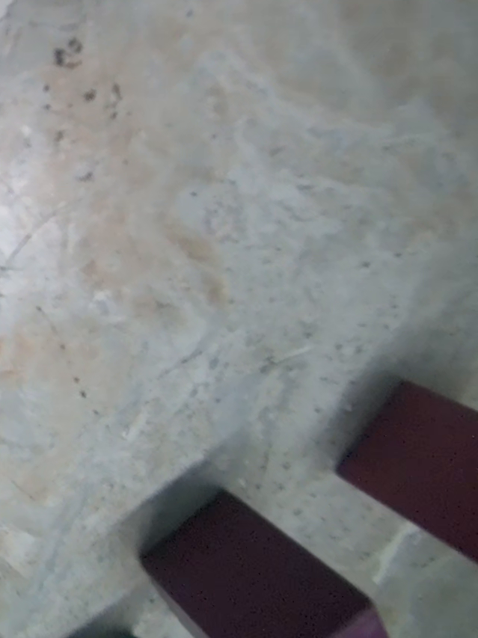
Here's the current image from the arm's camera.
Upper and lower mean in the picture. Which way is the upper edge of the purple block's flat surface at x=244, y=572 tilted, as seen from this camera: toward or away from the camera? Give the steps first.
Normal (right, down, forward): (-0.14, -0.63, -0.76)
Result: Away from the camera
